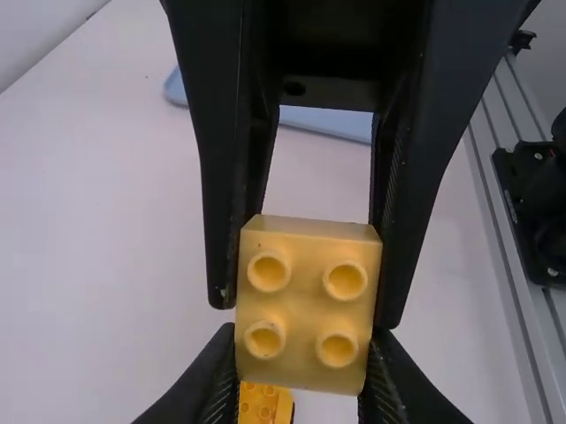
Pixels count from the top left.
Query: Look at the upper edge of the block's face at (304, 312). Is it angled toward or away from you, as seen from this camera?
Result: toward
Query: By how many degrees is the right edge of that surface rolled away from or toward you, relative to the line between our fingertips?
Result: toward by 6°
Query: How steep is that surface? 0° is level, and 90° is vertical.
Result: 50°
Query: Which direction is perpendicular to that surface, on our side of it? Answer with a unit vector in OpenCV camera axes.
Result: (-0.12, 0.19, -0.97)
